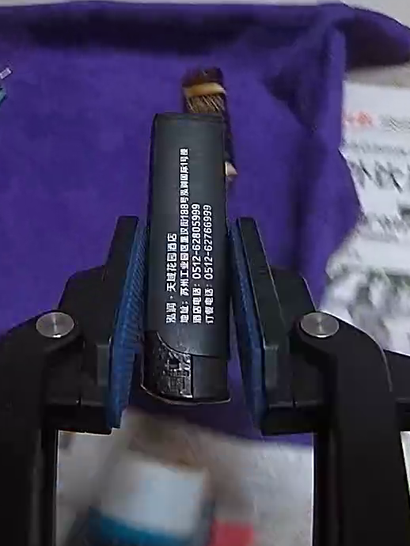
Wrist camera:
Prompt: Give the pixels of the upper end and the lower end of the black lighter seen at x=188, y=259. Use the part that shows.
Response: x=189, y=114 and x=187, y=402

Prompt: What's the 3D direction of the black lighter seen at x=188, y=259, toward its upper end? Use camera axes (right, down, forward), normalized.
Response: [-0.01, -0.98, 0.20]

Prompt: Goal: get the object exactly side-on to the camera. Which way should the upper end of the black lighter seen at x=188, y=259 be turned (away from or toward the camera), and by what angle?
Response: Turn it 14 deg toward the camera

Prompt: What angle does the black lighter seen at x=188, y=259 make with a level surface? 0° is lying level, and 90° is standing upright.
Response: 12 deg

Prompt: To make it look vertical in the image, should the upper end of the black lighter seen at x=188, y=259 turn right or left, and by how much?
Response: 0 deg

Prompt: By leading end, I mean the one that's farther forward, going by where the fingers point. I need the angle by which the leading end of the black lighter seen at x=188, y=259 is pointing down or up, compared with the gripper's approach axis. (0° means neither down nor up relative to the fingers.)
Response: 45 deg up

